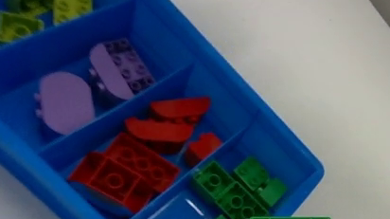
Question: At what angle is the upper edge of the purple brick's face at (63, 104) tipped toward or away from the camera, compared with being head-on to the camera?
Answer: 33 degrees away from the camera.

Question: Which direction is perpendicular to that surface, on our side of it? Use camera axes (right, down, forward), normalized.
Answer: x=0.23, y=-0.55, z=-0.80

